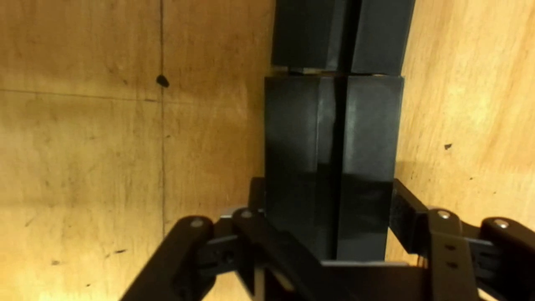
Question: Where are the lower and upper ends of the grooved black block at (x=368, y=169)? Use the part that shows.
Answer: (x=358, y=263) and (x=378, y=76)

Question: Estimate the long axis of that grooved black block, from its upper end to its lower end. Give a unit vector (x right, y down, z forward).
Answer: x=-0.02, y=0.97, z=0.24

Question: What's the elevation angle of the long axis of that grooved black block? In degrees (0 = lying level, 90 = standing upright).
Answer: 2°

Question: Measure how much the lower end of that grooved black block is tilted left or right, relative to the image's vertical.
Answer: Left by 6°

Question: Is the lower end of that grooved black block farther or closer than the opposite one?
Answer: Farther

